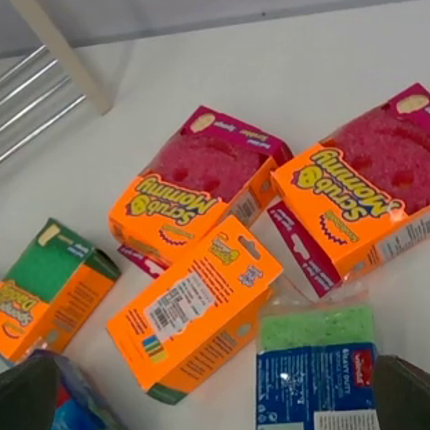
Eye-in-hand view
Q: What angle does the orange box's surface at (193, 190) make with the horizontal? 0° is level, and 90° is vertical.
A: 1 degree
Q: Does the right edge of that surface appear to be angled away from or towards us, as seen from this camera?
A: towards
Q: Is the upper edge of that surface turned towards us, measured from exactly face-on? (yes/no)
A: no
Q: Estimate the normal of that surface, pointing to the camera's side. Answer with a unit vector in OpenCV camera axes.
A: [-0.36, -0.57, -0.74]
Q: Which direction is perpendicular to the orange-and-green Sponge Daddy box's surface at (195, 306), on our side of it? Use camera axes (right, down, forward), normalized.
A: [-0.38, -0.51, -0.77]
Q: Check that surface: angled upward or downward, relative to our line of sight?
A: up
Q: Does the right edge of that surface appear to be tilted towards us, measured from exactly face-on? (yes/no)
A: yes
